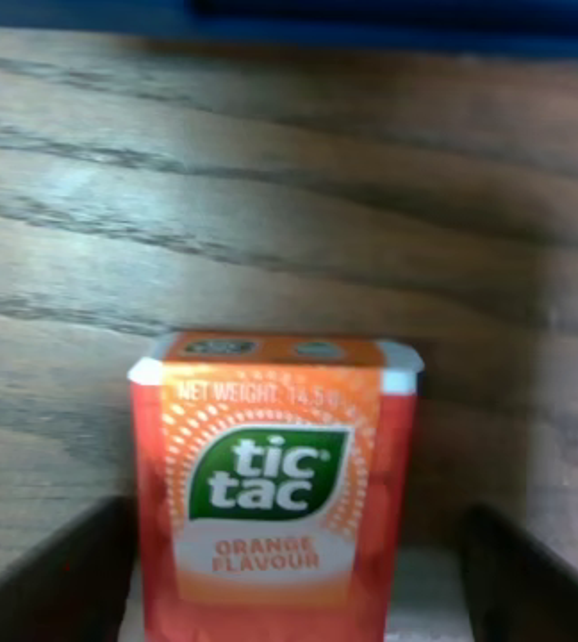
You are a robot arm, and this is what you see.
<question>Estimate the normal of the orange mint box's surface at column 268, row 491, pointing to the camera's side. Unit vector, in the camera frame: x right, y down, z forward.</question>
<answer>(0.01, 0.27, -0.96)</answer>
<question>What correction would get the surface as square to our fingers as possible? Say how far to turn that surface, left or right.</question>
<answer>turn it 4° left</answer>
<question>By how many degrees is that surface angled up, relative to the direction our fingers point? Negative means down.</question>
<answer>11</answer>
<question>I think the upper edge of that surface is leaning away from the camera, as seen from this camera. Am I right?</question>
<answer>no</answer>
